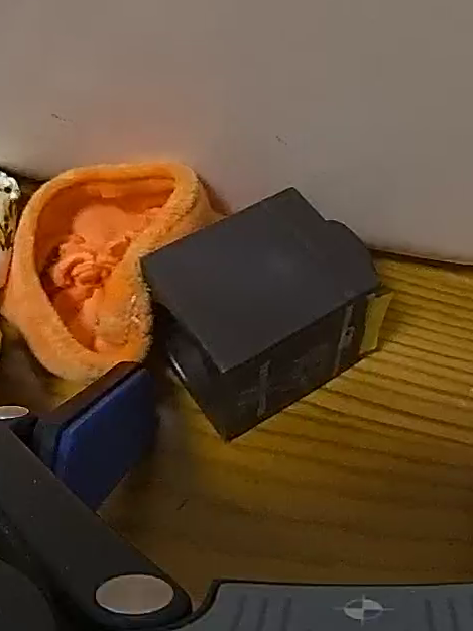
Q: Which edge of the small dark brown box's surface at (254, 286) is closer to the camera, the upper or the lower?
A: lower
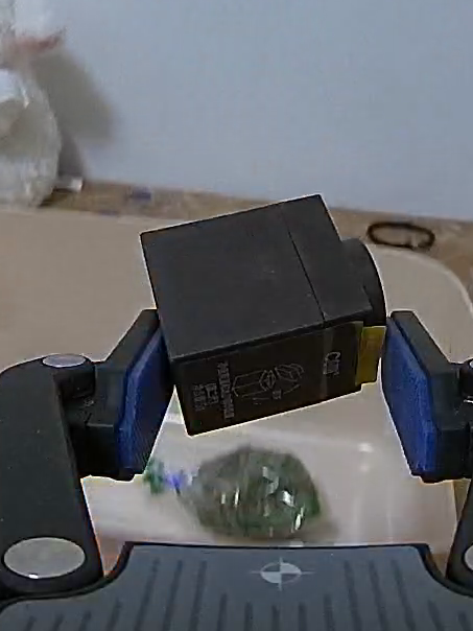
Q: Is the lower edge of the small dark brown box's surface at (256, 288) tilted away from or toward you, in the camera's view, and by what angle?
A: toward by 36 deg
